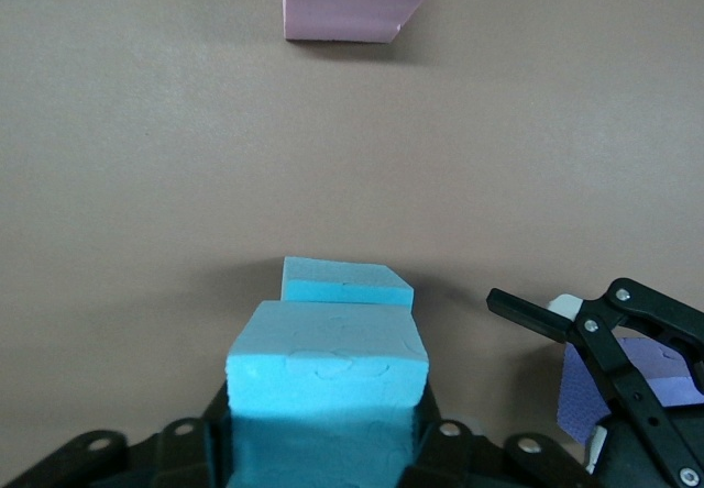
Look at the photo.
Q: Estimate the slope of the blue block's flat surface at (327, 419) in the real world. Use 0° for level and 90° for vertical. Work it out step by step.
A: Normal (right, down, forward): [0.07, 0.19, -0.98]
Up: [0.17, 0.14, -0.98]
Result: 7 degrees
